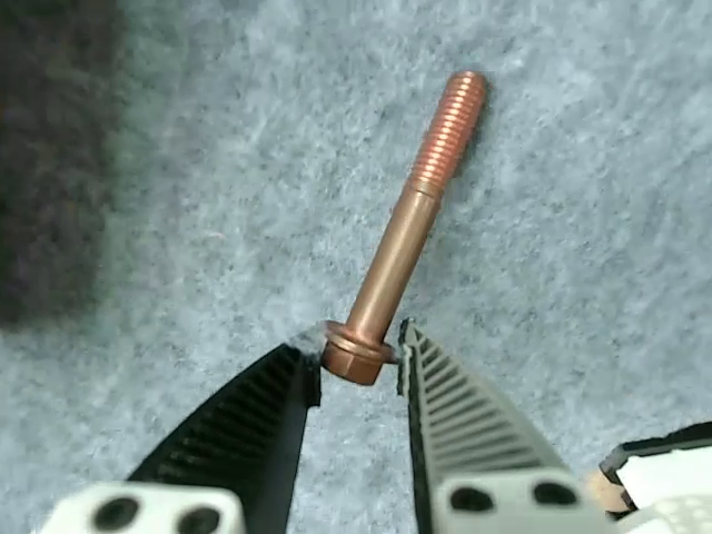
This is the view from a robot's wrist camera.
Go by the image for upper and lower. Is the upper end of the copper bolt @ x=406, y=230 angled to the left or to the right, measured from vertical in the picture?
Right.
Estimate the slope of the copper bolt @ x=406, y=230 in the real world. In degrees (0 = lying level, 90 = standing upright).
18 degrees.
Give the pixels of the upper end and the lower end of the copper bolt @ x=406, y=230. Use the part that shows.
x=473, y=71 and x=344, y=378
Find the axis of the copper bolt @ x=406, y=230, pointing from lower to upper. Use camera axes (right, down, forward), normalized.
[0.38, -0.92, -0.14]
